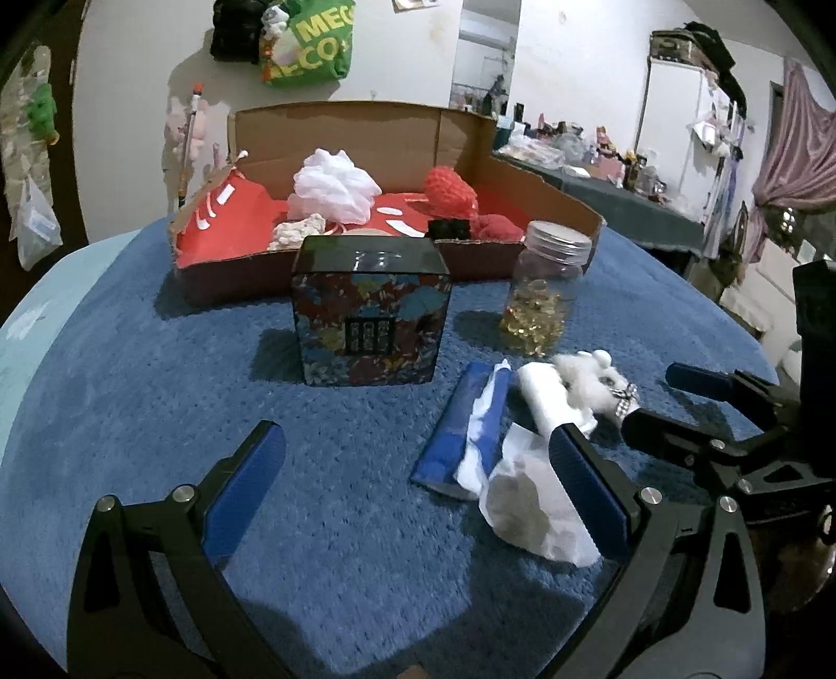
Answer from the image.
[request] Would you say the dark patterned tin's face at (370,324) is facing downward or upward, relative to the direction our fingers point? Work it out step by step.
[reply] Normal (right, down, forward): x=0.16, y=0.64, z=-0.75
Fingers: x=-0.02, y=-0.28, z=0.96
Result: down
